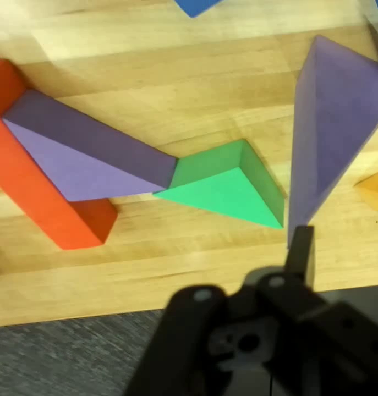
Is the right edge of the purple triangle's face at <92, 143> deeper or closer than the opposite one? Deeper.
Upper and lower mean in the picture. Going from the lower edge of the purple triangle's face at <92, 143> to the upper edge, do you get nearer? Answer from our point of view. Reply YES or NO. NO
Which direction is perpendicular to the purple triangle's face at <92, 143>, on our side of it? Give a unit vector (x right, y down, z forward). (0.40, -0.57, -0.72)
